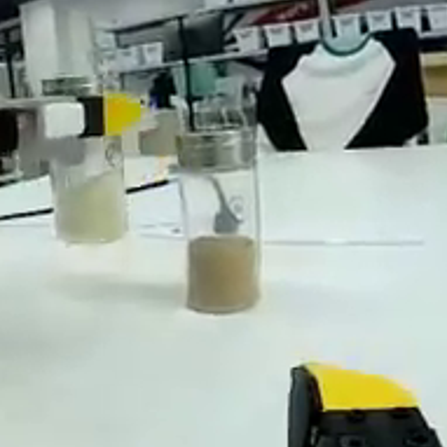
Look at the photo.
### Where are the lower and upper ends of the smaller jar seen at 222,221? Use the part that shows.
222,312 and 218,130

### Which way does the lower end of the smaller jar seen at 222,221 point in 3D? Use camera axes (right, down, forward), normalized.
x=0.03, y=0.97, z=0.26

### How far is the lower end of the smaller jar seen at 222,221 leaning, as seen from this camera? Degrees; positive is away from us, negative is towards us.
15

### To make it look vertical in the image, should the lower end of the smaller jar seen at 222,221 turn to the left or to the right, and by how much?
Turn it left by 1 degree

